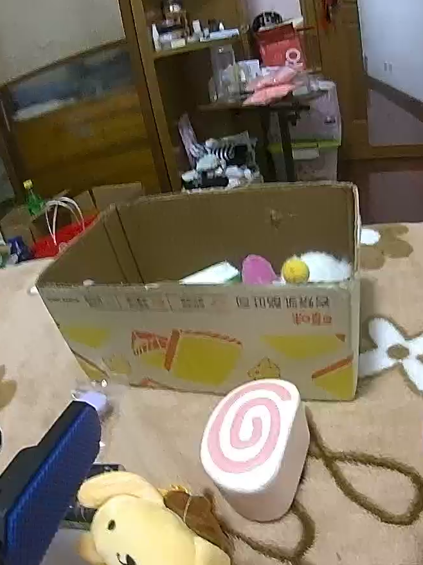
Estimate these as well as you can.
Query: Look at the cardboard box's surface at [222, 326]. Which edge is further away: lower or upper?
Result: The lower edge
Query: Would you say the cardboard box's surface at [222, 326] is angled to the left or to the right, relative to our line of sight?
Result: To the left
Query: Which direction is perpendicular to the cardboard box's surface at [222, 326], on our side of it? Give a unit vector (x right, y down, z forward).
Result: x=-0.28, y=0.61, z=-0.74
